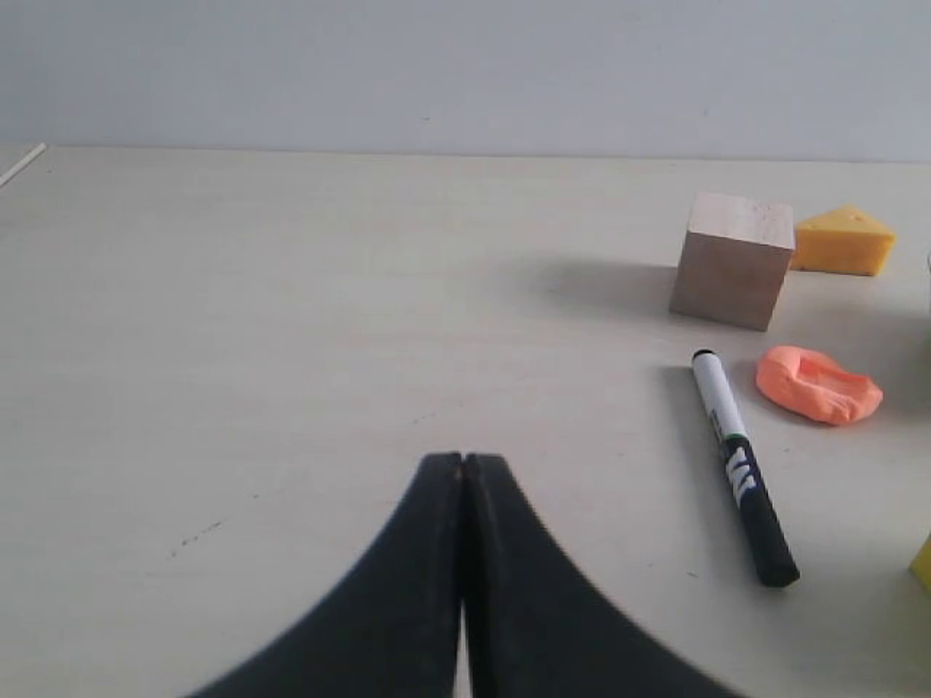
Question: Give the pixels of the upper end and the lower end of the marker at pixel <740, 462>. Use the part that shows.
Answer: <702, 349> and <781, 587>

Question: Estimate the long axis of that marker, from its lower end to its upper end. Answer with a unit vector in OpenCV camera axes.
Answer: x=0.07, y=-0.62, z=0.78

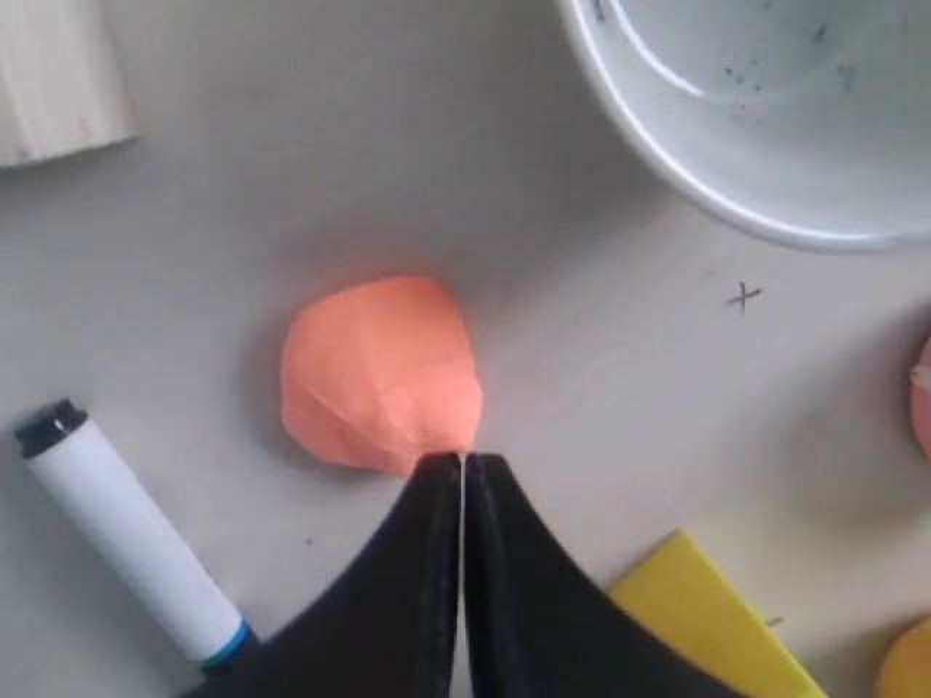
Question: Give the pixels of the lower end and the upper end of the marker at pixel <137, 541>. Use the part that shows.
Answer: <238, 666> and <34, 414>

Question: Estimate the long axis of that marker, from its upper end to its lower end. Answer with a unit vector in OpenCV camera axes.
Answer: x=0.46, y=0.82, z=0.35

